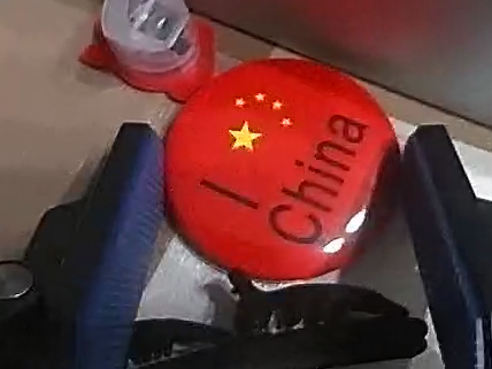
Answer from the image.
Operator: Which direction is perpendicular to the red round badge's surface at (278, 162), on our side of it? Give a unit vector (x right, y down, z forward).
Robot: x=-0.01, y=-0.34, z=-0.94
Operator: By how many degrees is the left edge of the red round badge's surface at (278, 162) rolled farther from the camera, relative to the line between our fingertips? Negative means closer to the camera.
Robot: -2
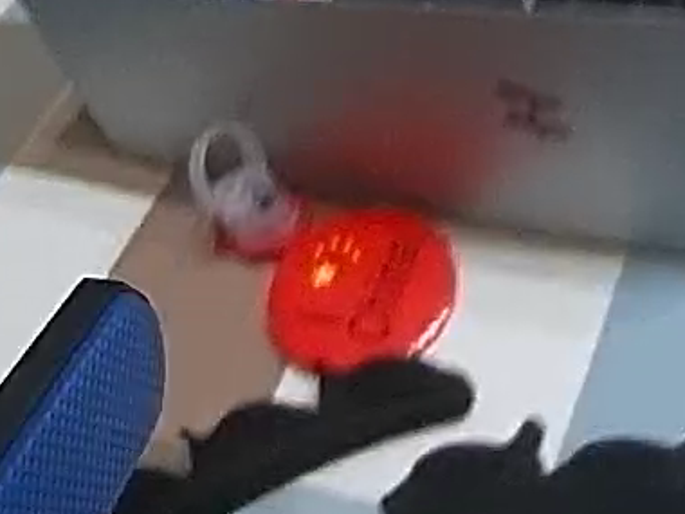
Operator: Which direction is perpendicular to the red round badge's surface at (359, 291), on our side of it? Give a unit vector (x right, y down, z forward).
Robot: x=-0.31, y=-0.56, z=-0.77
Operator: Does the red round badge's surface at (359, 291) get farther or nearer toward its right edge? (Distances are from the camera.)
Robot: Nearer.
